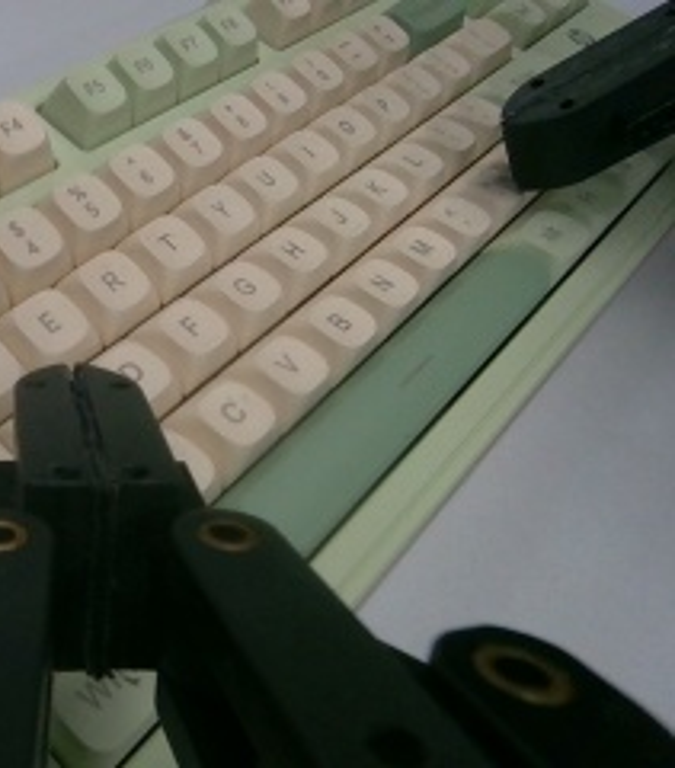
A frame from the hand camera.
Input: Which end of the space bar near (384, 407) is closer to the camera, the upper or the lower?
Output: lower
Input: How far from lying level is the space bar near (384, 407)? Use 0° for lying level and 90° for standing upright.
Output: 1 degree
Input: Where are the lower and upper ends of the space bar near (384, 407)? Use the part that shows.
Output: (255, 540) and (534, 250)
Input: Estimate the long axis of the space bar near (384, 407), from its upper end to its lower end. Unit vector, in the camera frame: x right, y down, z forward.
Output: x=-0.49, y=0.53, z=-0.69
